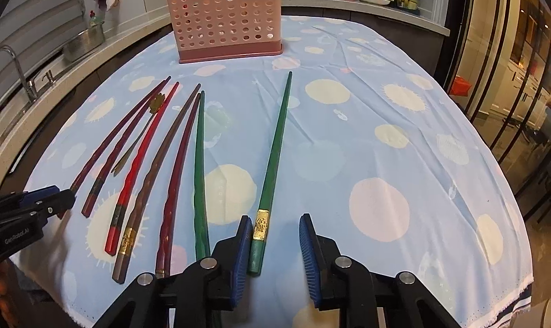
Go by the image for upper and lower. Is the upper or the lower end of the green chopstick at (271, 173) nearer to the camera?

Lower

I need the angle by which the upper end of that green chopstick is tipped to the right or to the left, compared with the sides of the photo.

11 deg right

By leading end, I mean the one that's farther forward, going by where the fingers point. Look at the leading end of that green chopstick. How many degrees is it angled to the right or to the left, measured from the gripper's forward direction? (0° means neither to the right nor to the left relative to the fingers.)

9 deg right

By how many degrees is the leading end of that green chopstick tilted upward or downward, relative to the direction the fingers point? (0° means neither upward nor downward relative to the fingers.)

35 deg up

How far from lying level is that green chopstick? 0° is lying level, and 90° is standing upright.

1 deg

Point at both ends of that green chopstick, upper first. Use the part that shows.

(290, 71) and (252, 275)

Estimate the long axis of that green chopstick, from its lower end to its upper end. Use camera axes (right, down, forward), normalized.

x=0.13, y=-0.74, z=0.66

